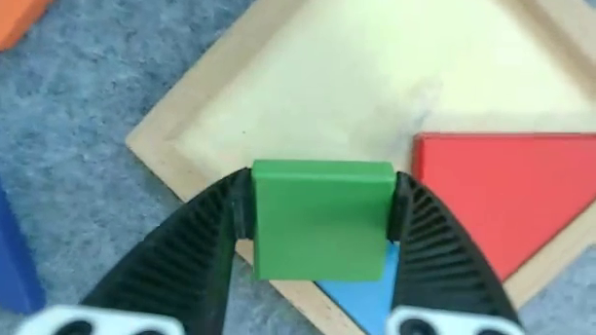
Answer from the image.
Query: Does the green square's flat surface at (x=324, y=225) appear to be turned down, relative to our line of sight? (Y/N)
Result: Y
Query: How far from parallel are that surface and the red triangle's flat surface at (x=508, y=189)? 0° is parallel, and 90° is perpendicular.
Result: 13 deg
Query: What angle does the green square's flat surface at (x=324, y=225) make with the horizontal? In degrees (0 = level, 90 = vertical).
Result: 14 deg
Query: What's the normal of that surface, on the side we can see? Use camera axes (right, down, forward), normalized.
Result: [-0.03, 0.49, -0.87]
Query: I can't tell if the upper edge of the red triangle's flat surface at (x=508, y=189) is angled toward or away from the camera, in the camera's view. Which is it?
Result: Toward the camera
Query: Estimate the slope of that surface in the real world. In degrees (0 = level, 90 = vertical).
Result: 2 deg
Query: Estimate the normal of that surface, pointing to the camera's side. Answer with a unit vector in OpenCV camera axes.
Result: [0.01, 0.28, -0.96]
